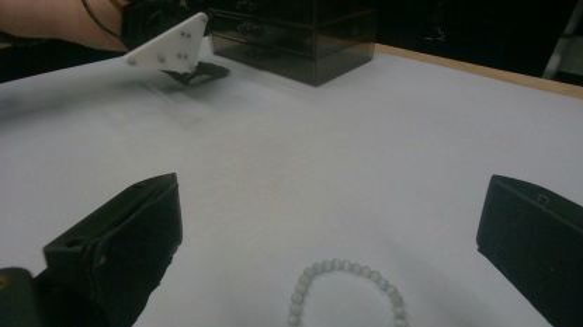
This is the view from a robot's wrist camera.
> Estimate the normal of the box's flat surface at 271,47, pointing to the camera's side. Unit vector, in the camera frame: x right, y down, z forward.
[-0.70, 0.44, -0.57]
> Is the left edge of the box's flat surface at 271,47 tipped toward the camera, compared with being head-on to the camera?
no
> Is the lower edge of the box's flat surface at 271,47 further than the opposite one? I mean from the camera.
yes
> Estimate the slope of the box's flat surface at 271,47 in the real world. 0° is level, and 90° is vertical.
88°
